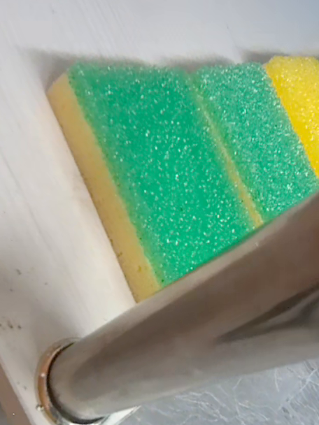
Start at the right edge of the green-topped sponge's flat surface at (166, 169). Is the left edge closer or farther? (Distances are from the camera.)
closer
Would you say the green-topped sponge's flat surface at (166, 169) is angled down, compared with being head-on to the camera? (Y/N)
N
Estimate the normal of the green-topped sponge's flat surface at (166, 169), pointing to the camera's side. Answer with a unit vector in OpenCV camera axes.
x=0.60, y=-0.41, z=-0.69
